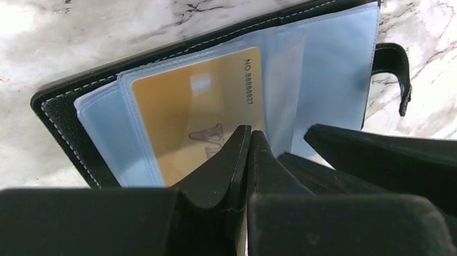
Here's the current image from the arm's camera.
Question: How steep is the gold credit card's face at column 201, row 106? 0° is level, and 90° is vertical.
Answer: 3°

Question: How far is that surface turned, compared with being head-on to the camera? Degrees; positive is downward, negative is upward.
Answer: 32

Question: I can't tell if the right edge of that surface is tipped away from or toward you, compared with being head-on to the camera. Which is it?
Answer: away from me

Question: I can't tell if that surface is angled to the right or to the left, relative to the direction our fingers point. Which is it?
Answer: to the right

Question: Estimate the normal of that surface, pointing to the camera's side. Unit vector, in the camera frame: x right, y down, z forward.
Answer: (0.35, 0.56, -0.75)

